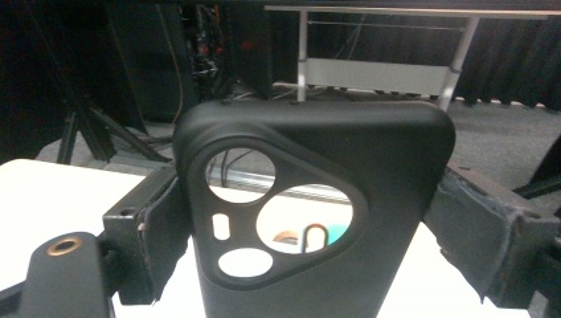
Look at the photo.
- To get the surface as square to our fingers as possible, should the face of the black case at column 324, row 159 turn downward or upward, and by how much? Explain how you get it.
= Normal (right, down, forward): [0.07, 0.43, -0.90]
Fingers: [-0.01, -0.31, 0.95]
Result: Turn it 7 degrees up.
